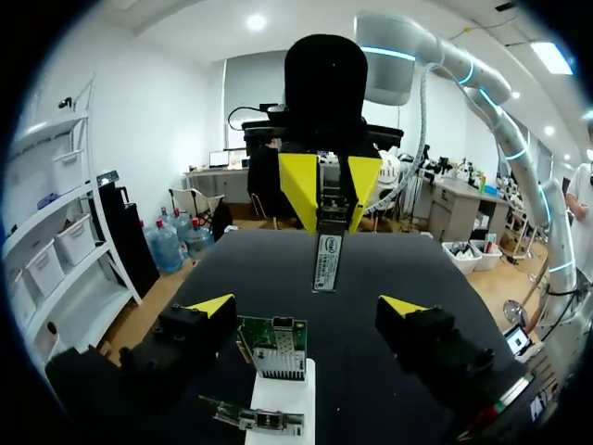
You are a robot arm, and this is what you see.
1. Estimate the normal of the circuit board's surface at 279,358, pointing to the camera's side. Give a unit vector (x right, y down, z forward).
(0.03, 0.38, -0.93)
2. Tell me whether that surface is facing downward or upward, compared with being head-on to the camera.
Down
